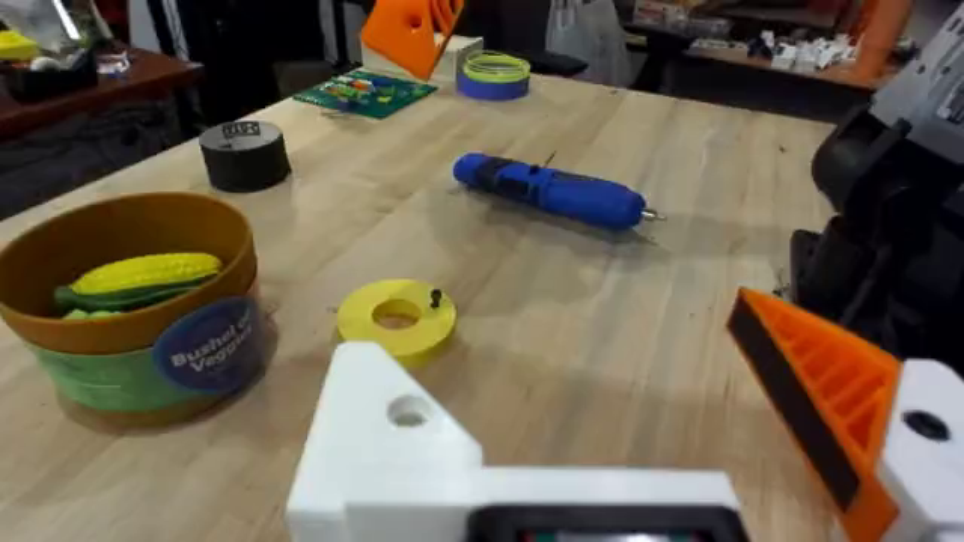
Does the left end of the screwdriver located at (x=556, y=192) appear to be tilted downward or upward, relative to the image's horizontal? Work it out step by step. Ends: left (x=454, y=165); right (x=663, y=219)
Result: up
